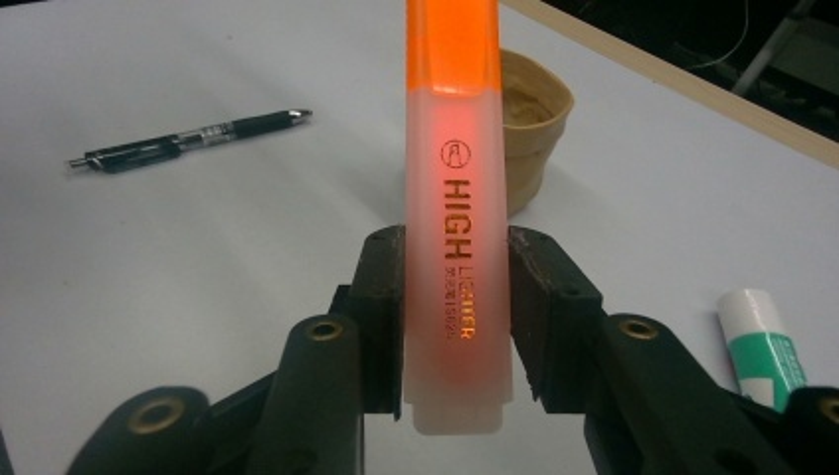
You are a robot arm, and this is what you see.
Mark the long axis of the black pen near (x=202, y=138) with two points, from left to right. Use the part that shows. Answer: (x=71, y=170) and (x=311, y=112)
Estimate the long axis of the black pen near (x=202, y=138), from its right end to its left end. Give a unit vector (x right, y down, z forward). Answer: (-0.85, 0.34, -0.41)
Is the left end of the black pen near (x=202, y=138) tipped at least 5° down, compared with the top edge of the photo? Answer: yep
